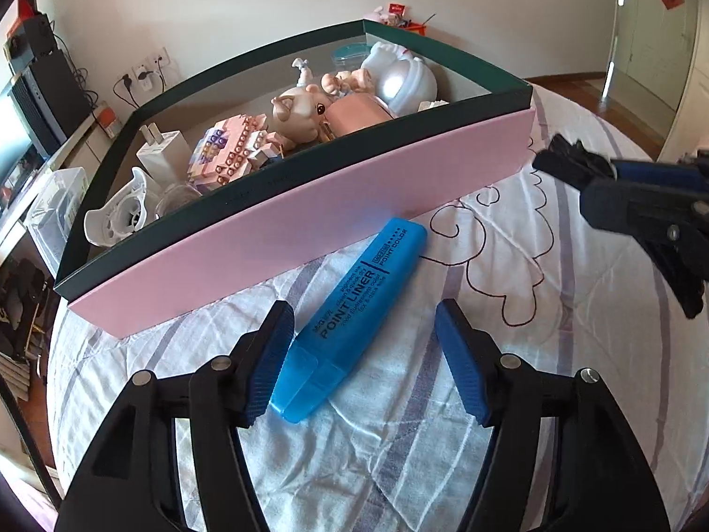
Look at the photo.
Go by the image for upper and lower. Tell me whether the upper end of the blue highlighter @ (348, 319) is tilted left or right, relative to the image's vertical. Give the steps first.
Ends: upper (415, 221); lower (277, 413)
Result: right
